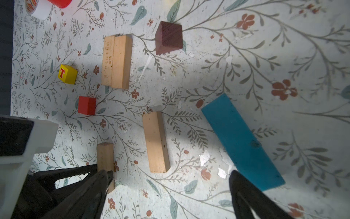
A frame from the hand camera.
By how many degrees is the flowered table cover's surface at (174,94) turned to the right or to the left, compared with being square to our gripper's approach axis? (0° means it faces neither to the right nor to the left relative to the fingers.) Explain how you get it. Normal (right, down, forward): (-0.38, 0.02, -0.92)
Fingers: (-0.05, -0.47, 0.88)
Result: To the left by 29°
